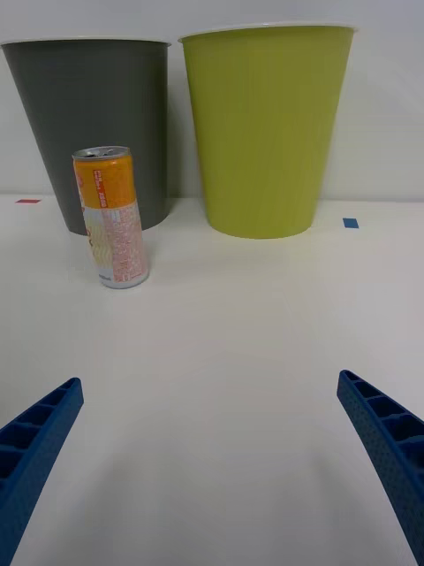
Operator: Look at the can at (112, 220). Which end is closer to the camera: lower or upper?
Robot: Upper.
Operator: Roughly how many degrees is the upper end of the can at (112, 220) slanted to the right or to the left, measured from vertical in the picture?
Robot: Left by 12°.
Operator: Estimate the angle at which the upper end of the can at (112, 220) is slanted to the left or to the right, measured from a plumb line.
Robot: Left by 1°.
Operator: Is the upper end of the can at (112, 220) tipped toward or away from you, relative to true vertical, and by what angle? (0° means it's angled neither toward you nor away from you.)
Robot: Toward by 2°.
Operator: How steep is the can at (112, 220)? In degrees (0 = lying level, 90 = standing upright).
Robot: 88°.
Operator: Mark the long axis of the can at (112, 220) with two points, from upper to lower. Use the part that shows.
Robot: (97, 146) and (126, 288)
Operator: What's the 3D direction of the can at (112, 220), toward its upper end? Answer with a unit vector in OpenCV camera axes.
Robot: x=-0.04, y=-0.84, z=-0.54
